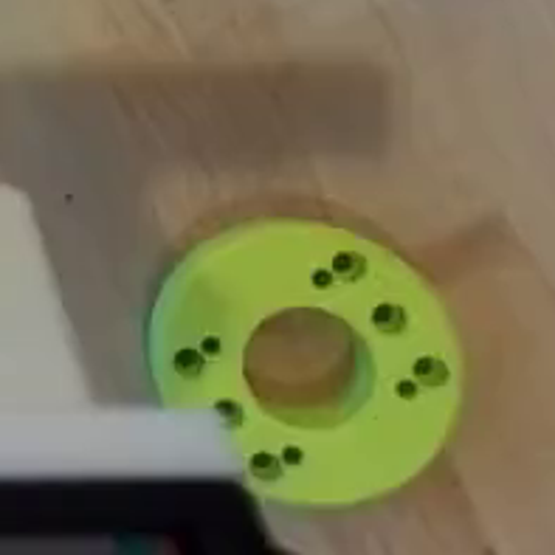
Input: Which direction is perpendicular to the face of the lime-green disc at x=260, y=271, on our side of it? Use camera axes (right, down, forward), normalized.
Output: (0.24, 0.18, -0.96)
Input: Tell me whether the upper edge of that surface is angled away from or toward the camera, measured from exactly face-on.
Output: toward
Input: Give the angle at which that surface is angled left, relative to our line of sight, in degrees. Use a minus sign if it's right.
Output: -13
